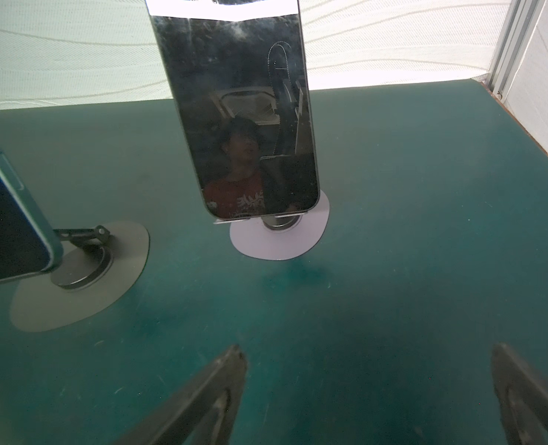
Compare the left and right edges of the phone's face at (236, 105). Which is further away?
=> Left
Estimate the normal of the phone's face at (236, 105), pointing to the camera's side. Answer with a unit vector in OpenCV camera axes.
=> [-0.13, 0.41, -0.90]
